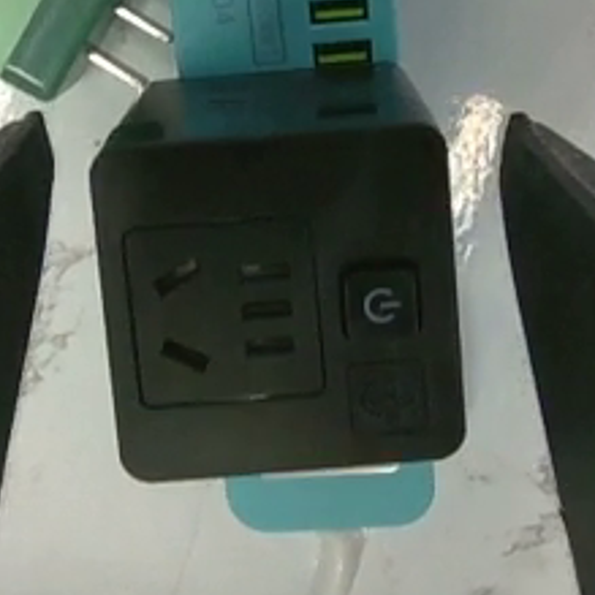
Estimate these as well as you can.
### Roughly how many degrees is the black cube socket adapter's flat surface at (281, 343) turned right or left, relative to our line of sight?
left by 3°

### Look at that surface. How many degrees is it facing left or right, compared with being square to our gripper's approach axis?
left by 3°

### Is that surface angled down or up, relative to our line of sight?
down

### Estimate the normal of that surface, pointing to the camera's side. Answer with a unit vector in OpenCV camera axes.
(-0.03, 0.37, -0.93)

